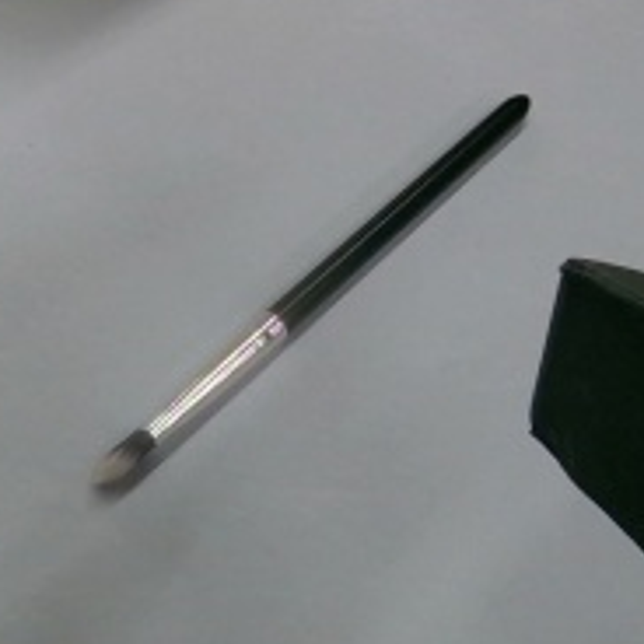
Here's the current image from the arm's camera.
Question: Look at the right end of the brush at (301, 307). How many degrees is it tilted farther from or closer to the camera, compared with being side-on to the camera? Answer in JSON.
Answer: {"direction": "farther", "degrees": 31}

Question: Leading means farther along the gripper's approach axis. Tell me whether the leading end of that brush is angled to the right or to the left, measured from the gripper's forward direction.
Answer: right

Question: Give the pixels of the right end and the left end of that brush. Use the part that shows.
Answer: (528, 97) and (98, 494)

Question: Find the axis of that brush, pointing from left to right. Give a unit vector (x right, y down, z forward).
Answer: (0.64, -0.61, 0.46)

